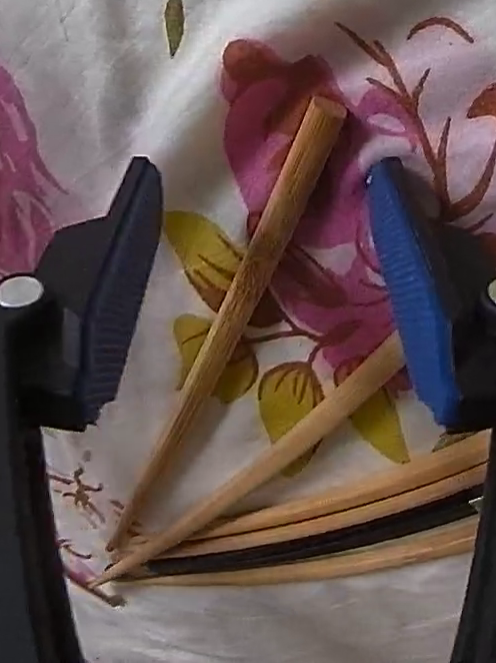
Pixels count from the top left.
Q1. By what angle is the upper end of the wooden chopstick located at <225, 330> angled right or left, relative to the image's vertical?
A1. right by 26 deg

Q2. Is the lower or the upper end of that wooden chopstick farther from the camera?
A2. lower

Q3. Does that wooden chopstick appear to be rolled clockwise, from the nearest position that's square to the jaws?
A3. yep

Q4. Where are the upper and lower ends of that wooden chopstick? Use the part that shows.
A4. <331, 100> and <111, 549>

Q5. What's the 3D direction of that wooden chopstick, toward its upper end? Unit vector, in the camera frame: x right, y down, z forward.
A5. x=0.33, y=-0.66, z=-0.68

